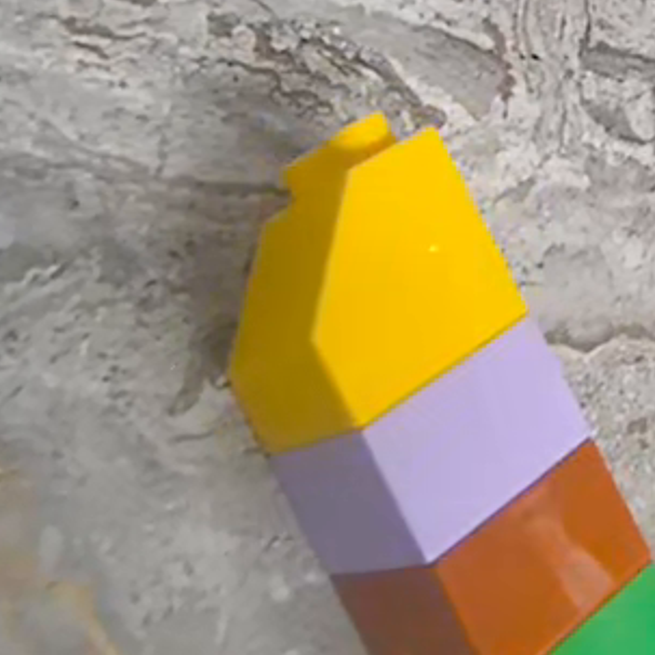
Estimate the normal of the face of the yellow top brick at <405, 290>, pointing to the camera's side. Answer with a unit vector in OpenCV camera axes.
(0.34, -0.17, -0.92)

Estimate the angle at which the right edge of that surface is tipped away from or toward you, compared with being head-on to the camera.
23 degrees away from me

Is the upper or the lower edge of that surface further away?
The upper edge

